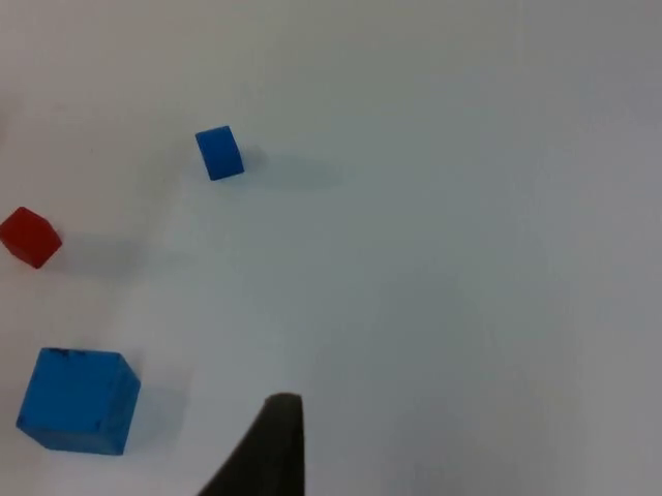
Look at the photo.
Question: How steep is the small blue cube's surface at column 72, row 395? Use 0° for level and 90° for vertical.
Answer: 1°

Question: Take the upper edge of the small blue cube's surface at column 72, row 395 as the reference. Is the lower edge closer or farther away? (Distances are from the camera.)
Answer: closer

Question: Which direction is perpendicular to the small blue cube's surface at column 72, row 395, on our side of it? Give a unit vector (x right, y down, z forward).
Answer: [-0.01, -0.55, -0.84]

